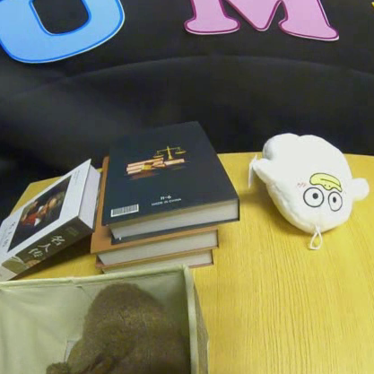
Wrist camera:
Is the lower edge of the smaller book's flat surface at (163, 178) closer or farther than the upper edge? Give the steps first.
Normal (right, down, forward): x=-0.14, y=-0.79, z=-0.59
Result: Closer.
